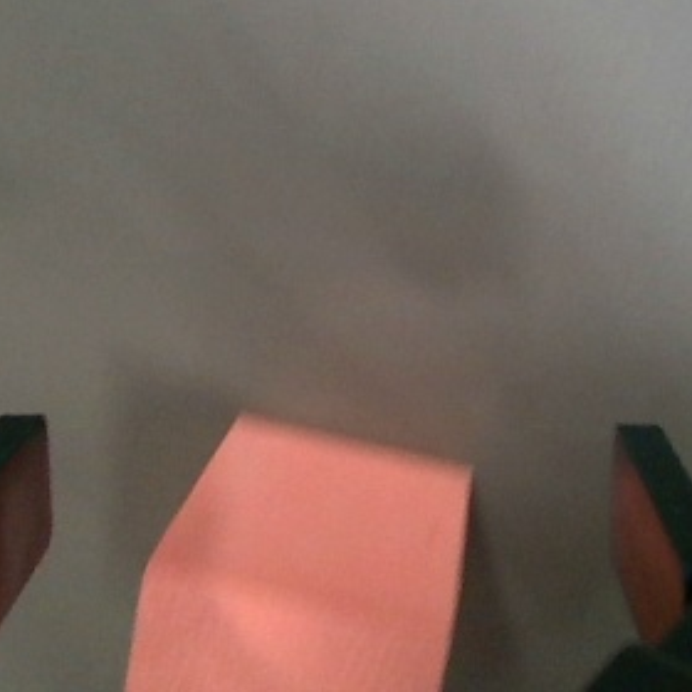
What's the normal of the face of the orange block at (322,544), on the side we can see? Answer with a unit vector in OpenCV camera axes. x=0.19, y=-0.90, z=-0.40
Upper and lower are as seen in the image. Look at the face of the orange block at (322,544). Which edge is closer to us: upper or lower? the lower edge
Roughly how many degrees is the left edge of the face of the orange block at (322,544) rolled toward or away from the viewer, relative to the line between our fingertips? 13° toward the viewer
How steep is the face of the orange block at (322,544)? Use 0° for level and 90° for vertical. 88°
